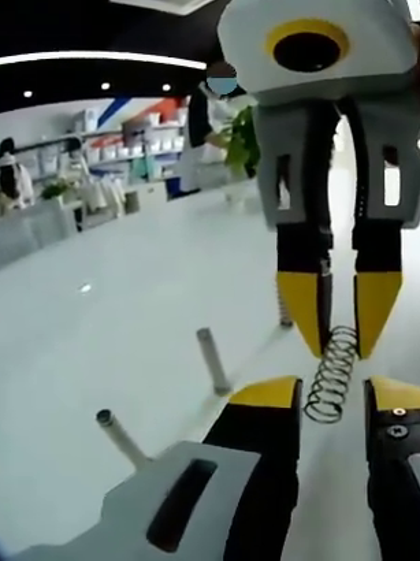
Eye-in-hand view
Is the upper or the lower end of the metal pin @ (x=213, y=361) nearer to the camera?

upper

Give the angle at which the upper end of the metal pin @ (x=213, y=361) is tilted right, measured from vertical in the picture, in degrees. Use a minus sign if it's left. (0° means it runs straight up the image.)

-19

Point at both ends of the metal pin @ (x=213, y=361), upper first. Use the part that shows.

(x=202, y=328) and (x=225, y=394)

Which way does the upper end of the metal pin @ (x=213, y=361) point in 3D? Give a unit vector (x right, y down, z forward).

(-0.18, -0.90, -0.40)

